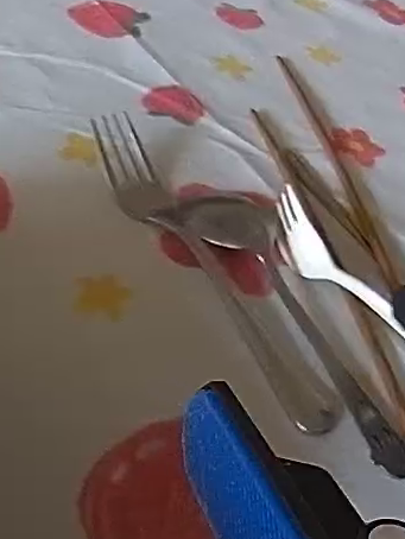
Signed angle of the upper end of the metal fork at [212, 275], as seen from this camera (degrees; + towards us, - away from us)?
-28
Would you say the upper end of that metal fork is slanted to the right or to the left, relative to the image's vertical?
left
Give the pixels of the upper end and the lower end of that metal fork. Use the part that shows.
[89, 123] and [327, 432]
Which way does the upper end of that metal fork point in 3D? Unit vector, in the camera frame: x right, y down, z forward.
x=-0.55, y=-0.70, z=0.45
